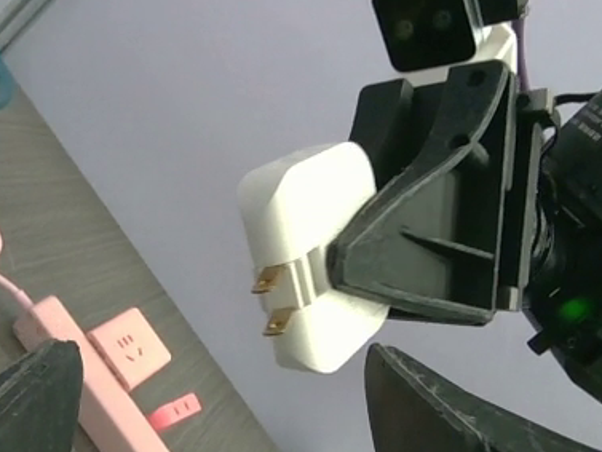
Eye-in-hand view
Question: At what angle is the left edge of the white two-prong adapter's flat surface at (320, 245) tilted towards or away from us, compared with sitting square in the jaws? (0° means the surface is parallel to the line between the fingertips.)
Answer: Towards by 48°.

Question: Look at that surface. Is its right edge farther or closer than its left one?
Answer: Farther.

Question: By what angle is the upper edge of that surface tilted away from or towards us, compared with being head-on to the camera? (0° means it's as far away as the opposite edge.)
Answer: Away by 4°.

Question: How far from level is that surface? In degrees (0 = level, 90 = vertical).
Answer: 38°.

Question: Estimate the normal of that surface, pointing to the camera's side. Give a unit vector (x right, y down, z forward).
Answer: [0.81, -0.06, -0.58]

